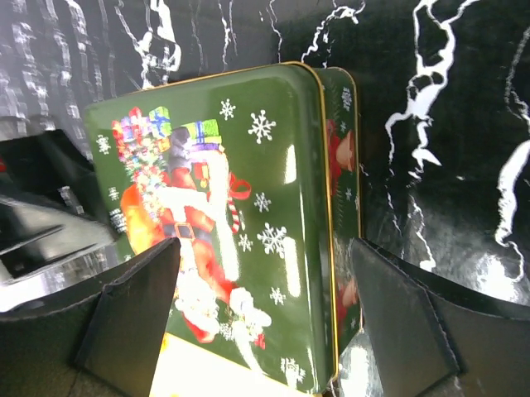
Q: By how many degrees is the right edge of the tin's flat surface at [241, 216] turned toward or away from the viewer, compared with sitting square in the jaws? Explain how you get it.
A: Normal (right, down, forward): [-0.56, 0.27, -0.78]
Line between the fingertips: [1.00, -0.01, -0.01]
Result: Toward the viewer by 34 degrees
